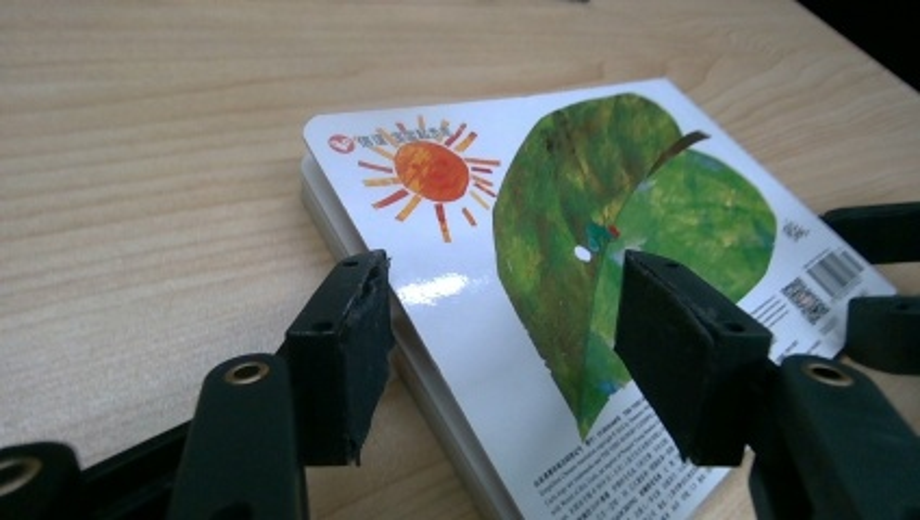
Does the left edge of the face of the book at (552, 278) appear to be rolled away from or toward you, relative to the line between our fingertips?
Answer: Toward me
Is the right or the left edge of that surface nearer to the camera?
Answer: The left edge
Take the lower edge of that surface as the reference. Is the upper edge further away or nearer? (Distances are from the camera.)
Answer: Further away
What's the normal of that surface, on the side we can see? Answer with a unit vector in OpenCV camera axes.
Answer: x=0.29, y=-0.55, z=-0.78
